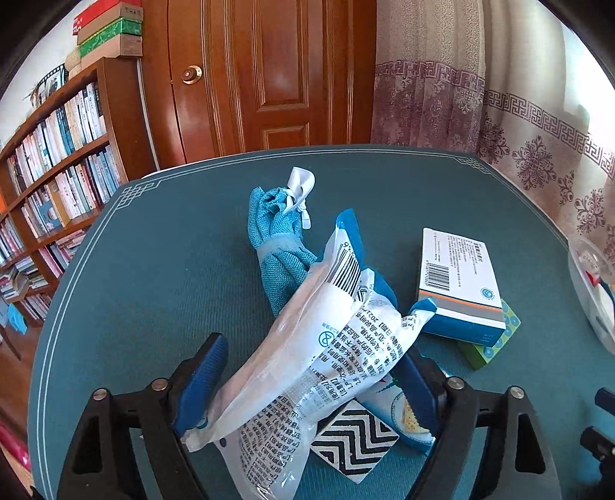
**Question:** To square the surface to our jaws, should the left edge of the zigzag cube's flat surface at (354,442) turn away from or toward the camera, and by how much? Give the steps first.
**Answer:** Normal (right, down, forward): (0.02, -0.72, -0.69)
Line between the fingertips: (1.00, 0.01, 0.00)
Result: turn it away from the camera by 1 deg

